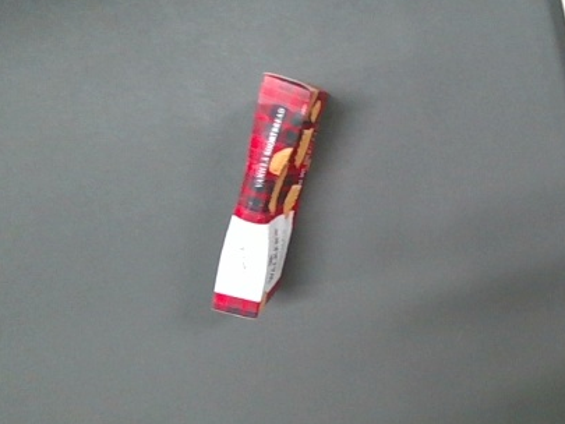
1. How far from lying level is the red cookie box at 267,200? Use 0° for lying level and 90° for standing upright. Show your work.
Ends: upper 299,82; lower 237,315
Axis, lower to upper (right, down, forward): [0.26, -0.93, -0.27]
Up: [-0.16, 0.17, -0.97]
Result: 3°
